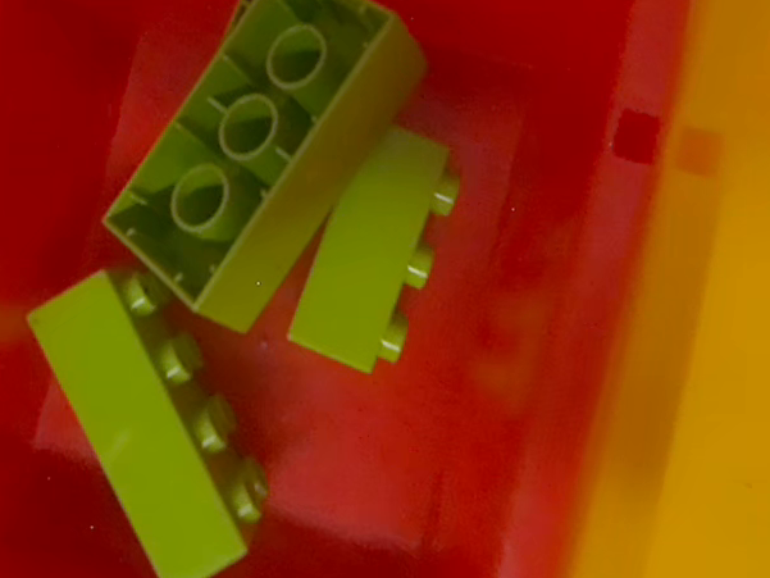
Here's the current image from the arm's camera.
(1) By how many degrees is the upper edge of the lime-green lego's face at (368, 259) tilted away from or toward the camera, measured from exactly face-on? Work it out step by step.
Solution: Normal (right, down, forward): (0.03, 0.05, -1.00)
Result: toward by 1 degree
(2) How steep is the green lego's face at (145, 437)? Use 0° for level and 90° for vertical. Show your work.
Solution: Normal (right, down, forward): (0.02, 0.05, -1.00)
Up: (0.02, 0.04, -1.00)
Result: 1 degree
